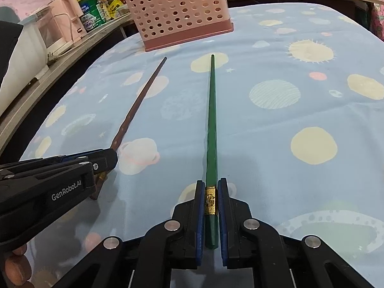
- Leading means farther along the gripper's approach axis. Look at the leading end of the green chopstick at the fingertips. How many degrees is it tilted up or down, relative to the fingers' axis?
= 31 degrees up
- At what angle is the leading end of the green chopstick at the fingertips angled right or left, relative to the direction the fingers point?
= 0 degrees
